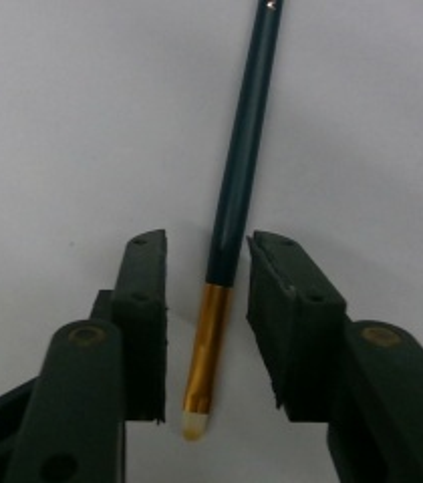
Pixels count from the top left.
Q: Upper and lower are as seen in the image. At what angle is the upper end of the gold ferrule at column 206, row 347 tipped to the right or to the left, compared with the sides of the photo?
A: 10 deg right
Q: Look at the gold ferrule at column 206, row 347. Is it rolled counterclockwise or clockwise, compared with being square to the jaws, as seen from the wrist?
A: CW
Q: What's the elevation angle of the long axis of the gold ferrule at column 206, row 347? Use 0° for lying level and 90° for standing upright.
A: 0 deg
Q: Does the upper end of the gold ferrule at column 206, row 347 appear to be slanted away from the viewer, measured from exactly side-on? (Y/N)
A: N
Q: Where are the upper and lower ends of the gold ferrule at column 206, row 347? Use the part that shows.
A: column 217, row 285 and column 195, row 413
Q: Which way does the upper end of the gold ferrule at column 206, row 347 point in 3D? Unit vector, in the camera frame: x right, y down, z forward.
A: (0.17, -0.98, -0.07)
